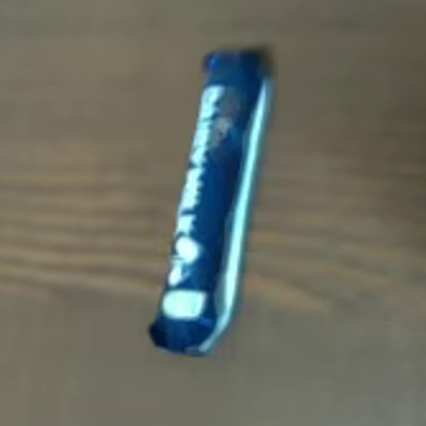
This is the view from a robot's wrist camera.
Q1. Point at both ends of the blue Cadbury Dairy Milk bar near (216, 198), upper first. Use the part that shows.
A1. (242, 48) and (191, 354)

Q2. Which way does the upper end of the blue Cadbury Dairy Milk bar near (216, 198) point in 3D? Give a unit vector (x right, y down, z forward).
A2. x=0.15, y=-0.95, z=0.26

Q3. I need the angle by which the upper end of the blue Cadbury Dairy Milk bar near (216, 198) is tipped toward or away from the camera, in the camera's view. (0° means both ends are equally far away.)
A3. Away by 16°.

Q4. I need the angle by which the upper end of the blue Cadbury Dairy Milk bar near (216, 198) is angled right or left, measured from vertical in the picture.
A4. Right by 9°.

